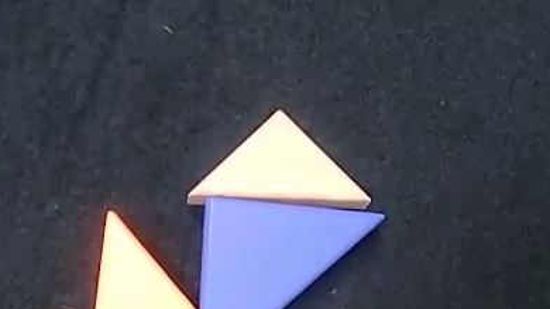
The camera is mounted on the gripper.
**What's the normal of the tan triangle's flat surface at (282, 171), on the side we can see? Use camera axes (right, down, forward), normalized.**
[0.11, -0.38, -0.92]

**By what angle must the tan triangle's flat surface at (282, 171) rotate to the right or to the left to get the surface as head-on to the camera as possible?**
Turn it to the left by 8 deg

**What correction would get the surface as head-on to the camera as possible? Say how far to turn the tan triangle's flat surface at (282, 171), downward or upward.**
Turn it downward by 21 deg

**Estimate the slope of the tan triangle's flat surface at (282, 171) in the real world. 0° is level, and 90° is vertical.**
3 deg

